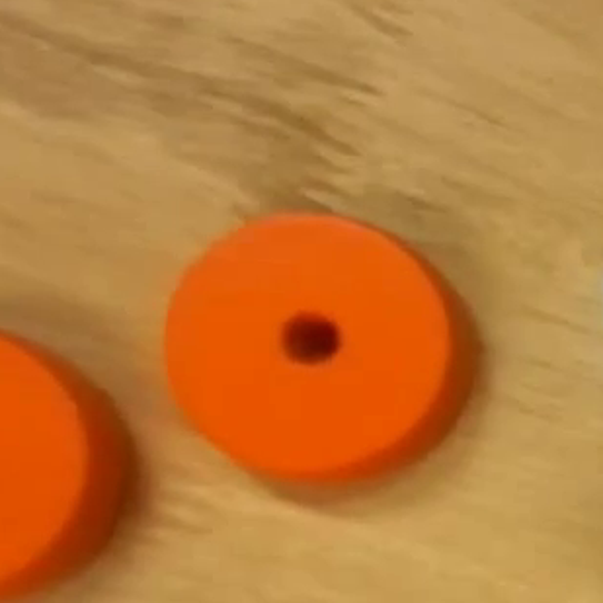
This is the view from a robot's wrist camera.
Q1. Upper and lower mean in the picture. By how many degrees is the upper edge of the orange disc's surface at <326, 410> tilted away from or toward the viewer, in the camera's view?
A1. 9 degrees away from the viewer

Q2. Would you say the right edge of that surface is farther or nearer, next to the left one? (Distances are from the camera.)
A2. nearer

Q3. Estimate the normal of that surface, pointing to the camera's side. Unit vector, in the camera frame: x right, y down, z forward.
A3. x=-0.29, y=-0.22, z=-0.93

